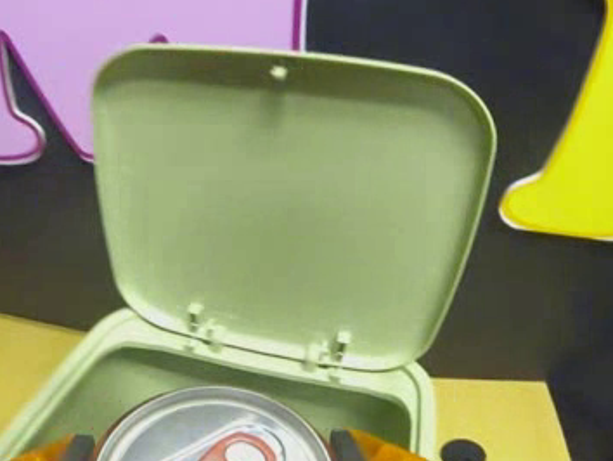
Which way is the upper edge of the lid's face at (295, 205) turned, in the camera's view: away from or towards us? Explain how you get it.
Normal (right, down, forward): (-0.19, 0.49, -0.85)
Result: towards
